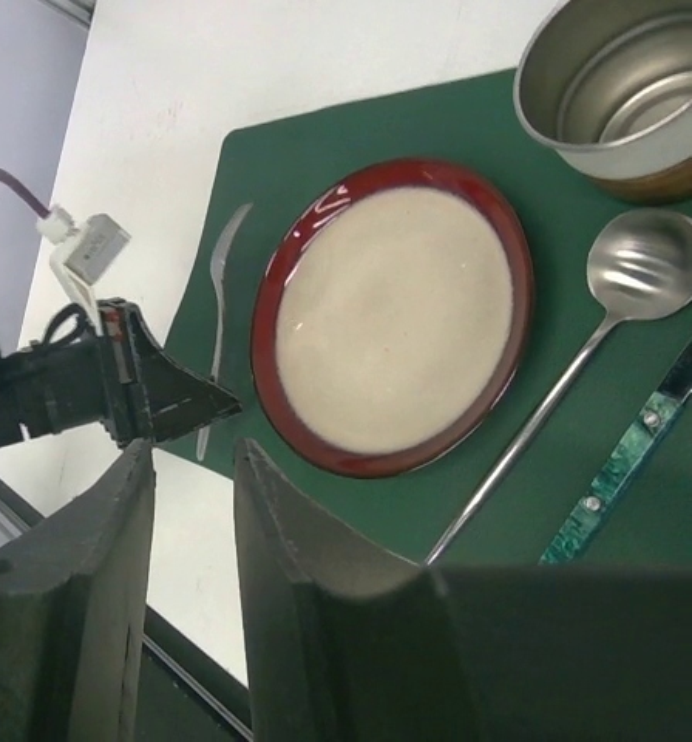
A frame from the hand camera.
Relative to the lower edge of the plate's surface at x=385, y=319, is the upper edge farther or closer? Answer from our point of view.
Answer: Farther
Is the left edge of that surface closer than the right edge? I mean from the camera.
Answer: No
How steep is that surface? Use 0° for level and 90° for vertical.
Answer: 1°
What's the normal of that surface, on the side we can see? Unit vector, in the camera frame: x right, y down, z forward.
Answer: [-0.59, -0.16, -0.79]
